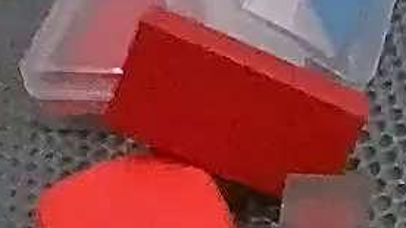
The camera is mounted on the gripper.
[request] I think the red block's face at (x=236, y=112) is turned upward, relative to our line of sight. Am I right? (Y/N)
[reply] N
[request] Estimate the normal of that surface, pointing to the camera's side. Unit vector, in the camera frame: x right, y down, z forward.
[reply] [-0.23, 0.42, -0.88]
